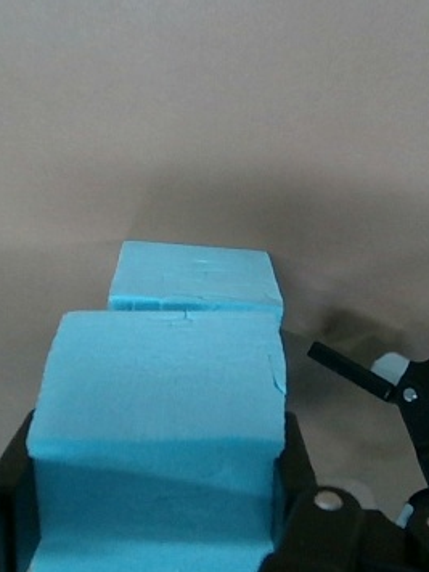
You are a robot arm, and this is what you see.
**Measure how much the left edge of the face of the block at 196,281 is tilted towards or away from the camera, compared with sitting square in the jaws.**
towards the camera by 4 deg

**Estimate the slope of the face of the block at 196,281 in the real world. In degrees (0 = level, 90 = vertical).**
89 deg

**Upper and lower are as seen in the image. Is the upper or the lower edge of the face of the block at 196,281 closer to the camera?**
the lower edge

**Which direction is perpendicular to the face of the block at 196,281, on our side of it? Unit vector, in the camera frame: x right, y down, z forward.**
(0.07, -0.91, -0.41)

